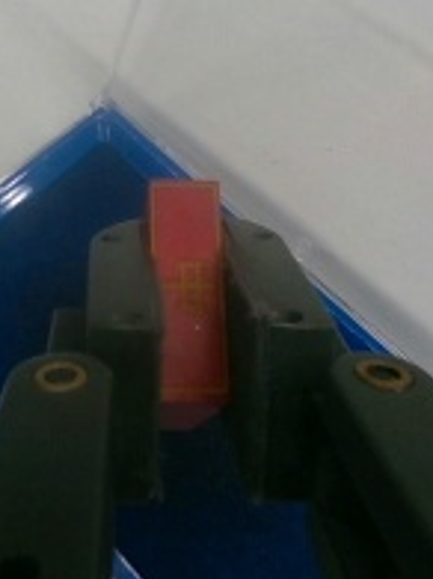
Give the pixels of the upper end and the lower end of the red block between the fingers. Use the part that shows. x=181, y=180 and x=201, y=428
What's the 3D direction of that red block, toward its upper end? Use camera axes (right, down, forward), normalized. [-0.09, -0.94, 0.34]
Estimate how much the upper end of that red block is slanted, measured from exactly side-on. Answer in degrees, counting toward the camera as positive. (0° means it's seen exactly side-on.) -20
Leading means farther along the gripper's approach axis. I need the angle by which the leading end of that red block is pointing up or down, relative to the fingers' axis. Up by 48°.
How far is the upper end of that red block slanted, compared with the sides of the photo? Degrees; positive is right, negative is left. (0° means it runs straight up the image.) -5
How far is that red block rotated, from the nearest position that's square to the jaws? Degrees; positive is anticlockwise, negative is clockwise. 3
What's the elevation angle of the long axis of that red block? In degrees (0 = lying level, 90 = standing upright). 1°.
